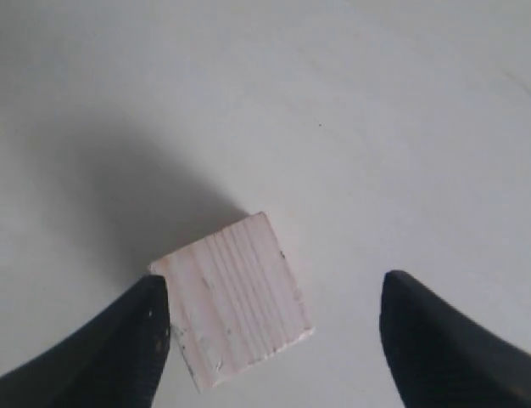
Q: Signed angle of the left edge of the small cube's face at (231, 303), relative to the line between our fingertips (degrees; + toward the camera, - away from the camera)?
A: 5
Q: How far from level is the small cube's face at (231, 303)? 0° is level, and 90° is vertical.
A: 1 deg.
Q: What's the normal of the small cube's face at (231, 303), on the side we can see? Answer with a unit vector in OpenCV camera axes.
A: x=0.10, y=-0.11, z=-0.99
